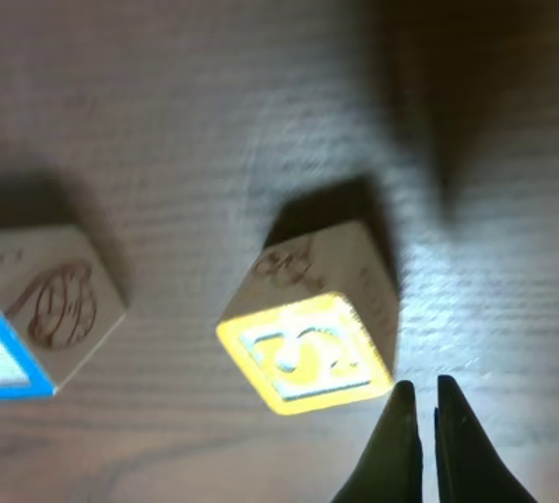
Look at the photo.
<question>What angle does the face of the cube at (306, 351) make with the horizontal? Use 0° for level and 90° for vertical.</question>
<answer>4°</answer>
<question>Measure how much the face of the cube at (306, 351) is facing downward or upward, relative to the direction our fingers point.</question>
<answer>downward by 3°</answer>
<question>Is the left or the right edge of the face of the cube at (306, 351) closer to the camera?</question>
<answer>the right edge</answer>
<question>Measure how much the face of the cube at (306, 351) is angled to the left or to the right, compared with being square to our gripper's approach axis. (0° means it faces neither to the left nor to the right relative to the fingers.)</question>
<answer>to the left by 1°</answer>
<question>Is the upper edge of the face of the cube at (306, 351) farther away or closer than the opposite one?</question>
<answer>closer</answer>
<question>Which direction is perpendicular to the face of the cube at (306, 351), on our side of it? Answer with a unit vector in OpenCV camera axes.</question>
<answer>[-0.27, 0.47, -0.84]</answer>
